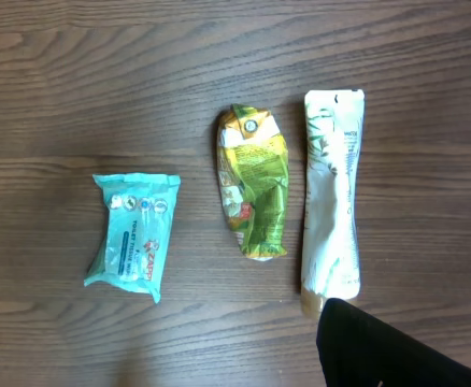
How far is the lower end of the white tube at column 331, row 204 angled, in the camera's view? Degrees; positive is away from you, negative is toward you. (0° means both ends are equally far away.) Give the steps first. Ends: lower column 326, row 320; upper column 336, row 88
Axis, upper to lower (right, down, forward): (0.00, 0.99, 0.16)
Result: 11
